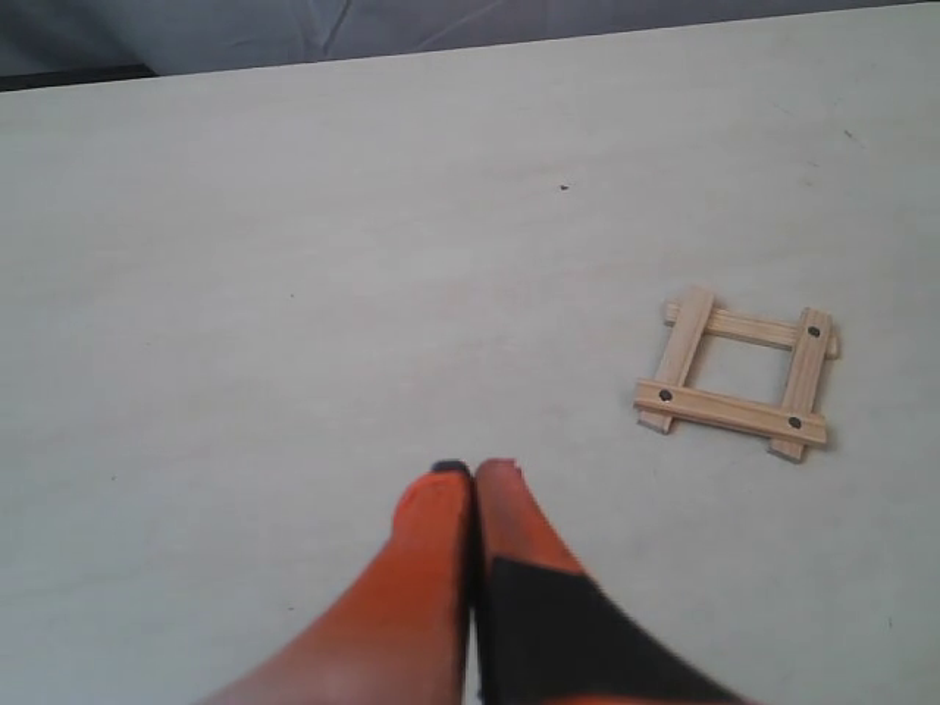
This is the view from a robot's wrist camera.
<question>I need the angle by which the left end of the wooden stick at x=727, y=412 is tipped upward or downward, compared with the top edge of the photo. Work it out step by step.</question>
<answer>Ends: left x=635, y=393; right x=827, y=433
Result: Up by 12 degrees.</answer>
